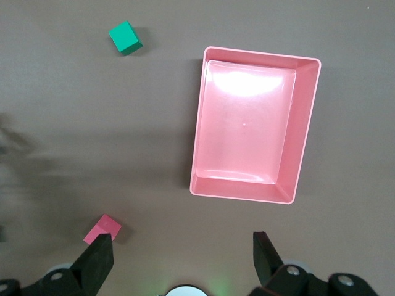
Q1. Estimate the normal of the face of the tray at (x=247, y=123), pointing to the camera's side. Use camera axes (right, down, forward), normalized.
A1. [-0.02, 0.23, -0.97]

